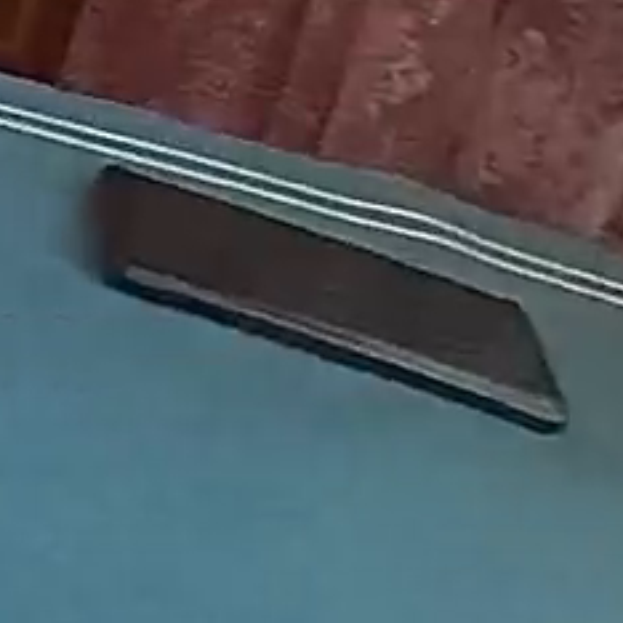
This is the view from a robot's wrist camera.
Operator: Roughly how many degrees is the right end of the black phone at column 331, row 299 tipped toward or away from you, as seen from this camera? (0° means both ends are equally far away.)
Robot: away from me by 19°
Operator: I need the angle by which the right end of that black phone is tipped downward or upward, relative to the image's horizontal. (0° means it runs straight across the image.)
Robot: downward by 19°
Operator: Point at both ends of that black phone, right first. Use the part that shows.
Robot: column 576, row 386 and column 83, row 218
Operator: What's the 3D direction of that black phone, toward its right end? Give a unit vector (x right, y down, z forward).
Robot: [0.91, 0.28, 0.31]
